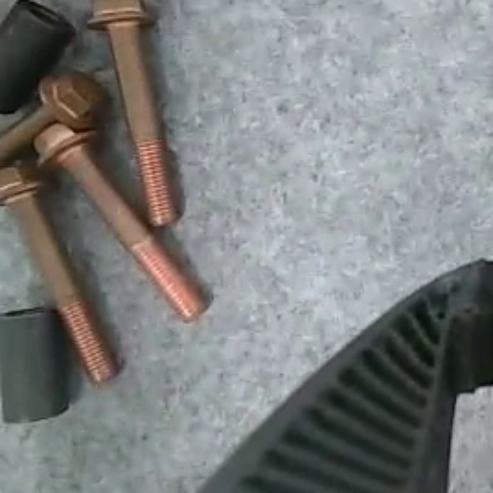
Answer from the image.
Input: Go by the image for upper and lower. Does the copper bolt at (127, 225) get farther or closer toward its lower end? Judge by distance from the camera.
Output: closer
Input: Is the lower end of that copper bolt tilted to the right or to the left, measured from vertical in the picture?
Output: right
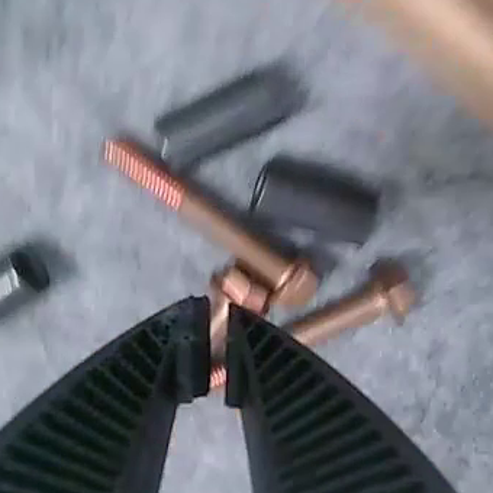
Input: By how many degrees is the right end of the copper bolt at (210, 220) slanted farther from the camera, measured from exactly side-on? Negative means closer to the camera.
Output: 3
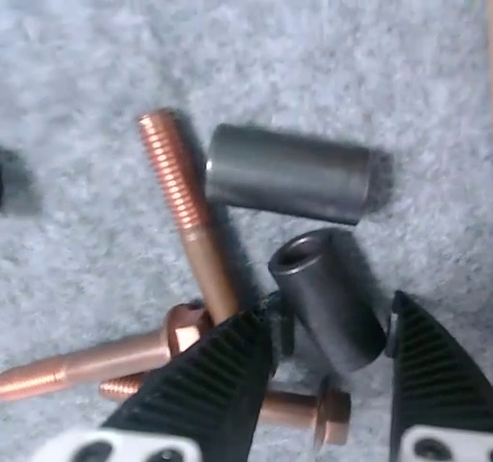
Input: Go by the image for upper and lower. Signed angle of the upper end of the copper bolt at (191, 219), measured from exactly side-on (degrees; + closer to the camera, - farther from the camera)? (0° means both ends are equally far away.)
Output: 15
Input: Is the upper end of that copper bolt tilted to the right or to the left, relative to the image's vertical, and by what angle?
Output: 19° left
